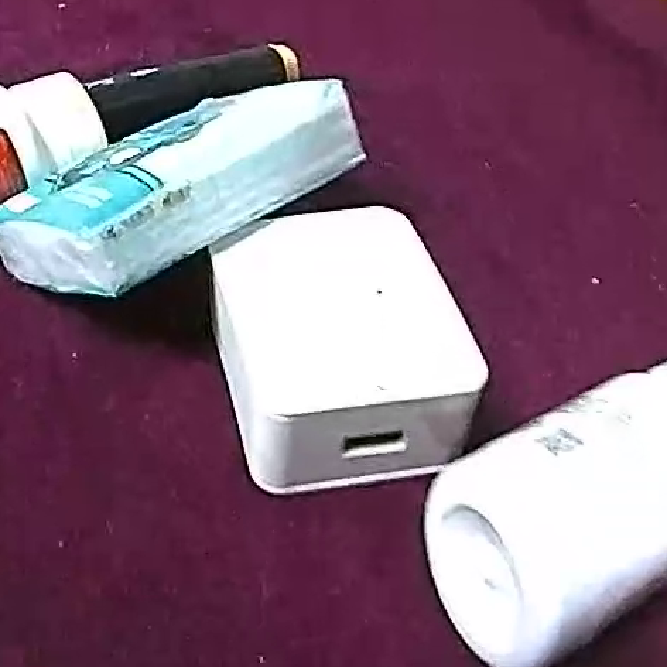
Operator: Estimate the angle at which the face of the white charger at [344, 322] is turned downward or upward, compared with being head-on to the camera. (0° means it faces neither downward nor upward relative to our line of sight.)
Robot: 44° upward
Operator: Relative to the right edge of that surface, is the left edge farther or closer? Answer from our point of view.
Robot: Closer
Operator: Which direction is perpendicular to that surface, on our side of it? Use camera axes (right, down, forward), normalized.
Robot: (0.09, -0.68, -0.72)
